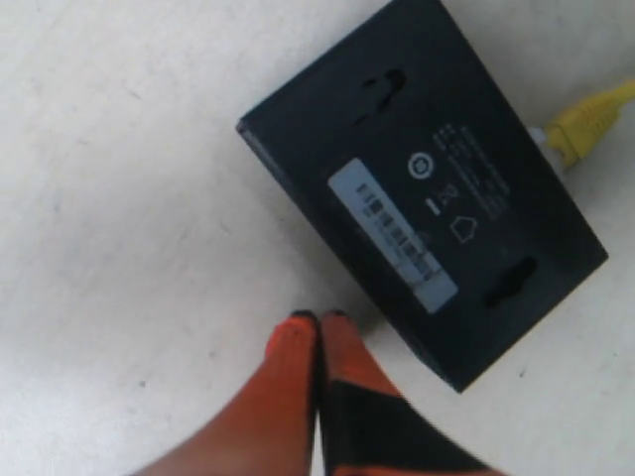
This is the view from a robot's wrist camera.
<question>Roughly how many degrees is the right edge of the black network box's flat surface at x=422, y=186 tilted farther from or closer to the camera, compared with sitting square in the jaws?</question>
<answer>12 degrees farther from the camera.</answer>
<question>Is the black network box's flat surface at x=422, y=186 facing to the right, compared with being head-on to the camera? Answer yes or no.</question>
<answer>Yes.</answer>
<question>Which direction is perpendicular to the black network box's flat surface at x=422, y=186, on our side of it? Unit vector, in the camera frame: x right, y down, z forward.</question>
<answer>(0.21, 0.10, -0.97)</answer>
